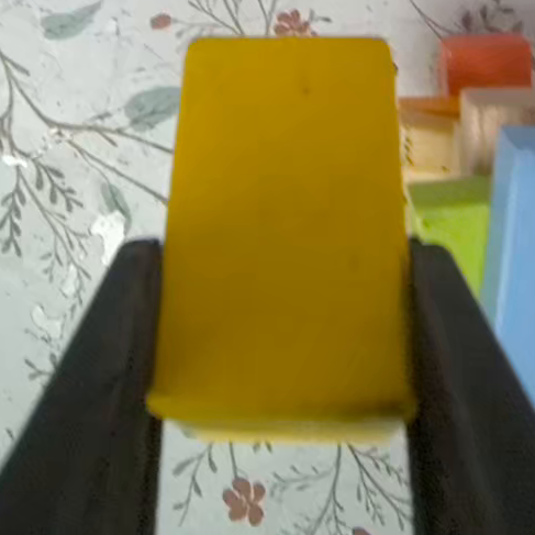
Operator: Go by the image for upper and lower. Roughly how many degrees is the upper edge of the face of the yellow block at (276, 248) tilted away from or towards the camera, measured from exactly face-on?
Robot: away from the camera by 16 degrees
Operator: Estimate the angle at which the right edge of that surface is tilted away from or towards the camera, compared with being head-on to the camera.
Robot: towards the camera by 2 degrees
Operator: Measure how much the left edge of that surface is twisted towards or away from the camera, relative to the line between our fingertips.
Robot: away from the camera by 2 degrees
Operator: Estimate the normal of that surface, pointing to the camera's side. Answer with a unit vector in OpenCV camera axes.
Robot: x=-0.04, y=-0.25, z=-0.97
